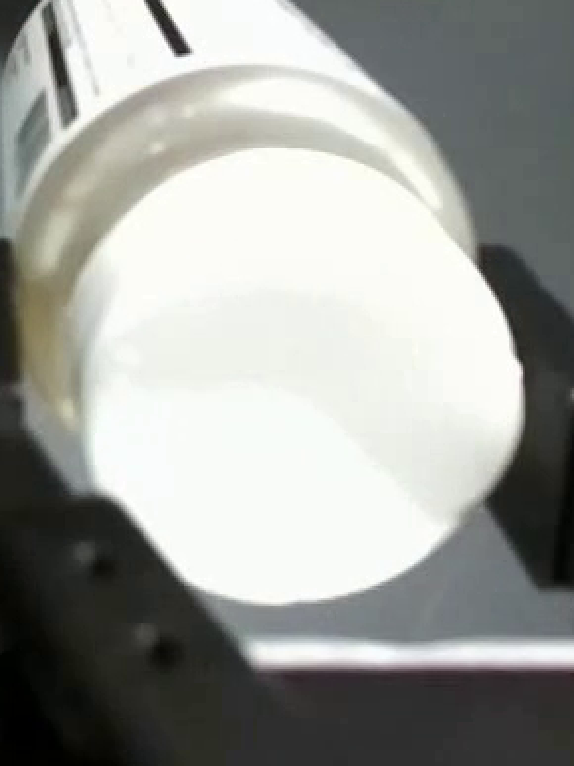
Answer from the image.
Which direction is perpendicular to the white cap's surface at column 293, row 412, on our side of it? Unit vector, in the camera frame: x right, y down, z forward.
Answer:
x=0.21, y=0.41, z=-0.89
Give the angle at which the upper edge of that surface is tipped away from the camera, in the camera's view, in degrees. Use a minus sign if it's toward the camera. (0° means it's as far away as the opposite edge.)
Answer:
-26
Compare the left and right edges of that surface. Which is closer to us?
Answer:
Left.
